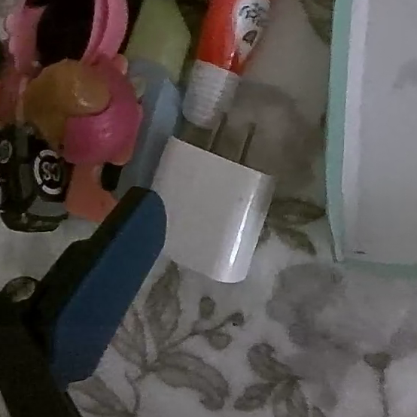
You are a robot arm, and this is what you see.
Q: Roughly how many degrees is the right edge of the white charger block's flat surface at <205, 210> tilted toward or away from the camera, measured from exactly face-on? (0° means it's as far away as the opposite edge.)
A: 27 deg toward
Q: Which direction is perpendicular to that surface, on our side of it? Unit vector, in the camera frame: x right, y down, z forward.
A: [-0.44, 0.09, -0.89]
